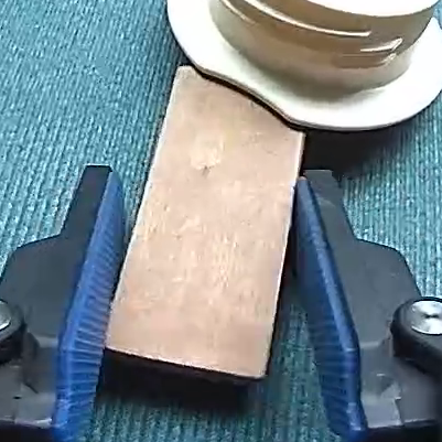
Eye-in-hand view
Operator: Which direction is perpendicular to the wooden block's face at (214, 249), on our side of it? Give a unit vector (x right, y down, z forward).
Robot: x=0.10, y=-0.38, z=-0.92
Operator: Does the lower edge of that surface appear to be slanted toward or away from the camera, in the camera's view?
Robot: toward the camera
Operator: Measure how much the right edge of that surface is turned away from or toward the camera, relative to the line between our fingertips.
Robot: 4° away from the camera
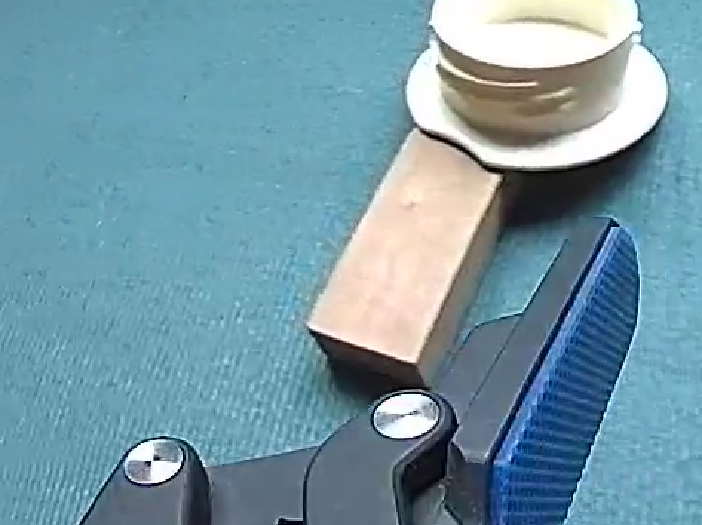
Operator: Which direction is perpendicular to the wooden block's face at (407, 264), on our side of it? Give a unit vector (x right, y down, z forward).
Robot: x=-0.28, y=-0.54, z=-0.79
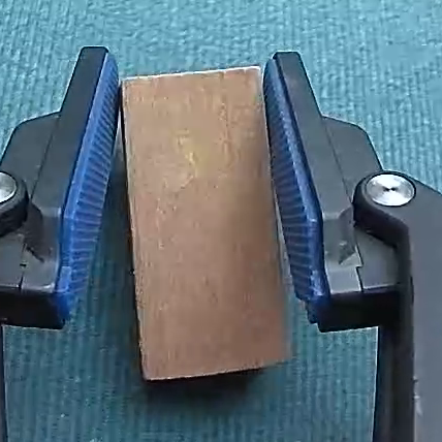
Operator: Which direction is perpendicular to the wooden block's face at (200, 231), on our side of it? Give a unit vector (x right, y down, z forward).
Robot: x=0.15, y=-0.01, z=-0.99
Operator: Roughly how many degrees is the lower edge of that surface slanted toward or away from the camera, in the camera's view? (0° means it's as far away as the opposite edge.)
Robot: 1° away from the camera
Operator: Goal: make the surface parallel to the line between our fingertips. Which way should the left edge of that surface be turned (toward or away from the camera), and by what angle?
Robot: turn it 5° away from the camera
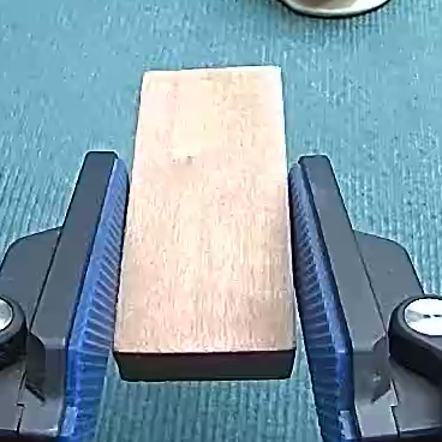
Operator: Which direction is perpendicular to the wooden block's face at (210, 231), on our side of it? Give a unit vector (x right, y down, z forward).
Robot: x=0.01, y=-0.54, z=-0.84
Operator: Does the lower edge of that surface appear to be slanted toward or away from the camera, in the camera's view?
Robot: toward the camera
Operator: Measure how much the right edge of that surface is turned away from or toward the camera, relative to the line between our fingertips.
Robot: 1° toward the camera
